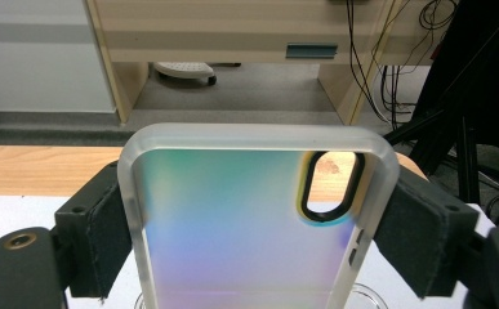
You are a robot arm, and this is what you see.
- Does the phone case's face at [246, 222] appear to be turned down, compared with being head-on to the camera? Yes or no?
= Yes
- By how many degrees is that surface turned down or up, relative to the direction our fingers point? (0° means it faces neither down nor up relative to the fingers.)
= Down by 12 deg
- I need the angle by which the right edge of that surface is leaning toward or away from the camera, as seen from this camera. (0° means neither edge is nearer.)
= Away by 6 deg
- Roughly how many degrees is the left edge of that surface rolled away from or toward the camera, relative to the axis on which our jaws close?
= 0 deg
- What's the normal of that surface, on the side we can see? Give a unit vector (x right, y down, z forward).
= x=0.09, y=0.49, z=-0.87
